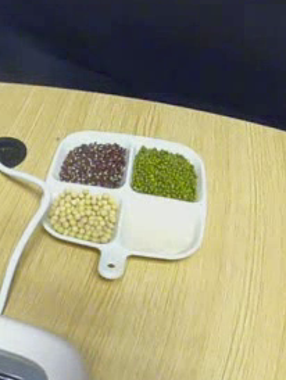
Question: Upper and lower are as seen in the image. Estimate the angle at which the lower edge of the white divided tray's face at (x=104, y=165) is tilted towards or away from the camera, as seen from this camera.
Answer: 44° towards

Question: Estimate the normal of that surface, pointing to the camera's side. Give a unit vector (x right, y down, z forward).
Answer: (0.06, -0.65, -0.76)

